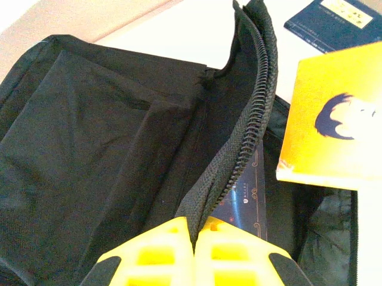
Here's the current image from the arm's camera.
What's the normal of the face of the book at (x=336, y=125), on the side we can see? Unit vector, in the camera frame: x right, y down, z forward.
x=-0.54, y=-0.44, z=-0.72
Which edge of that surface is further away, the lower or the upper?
the upper edge
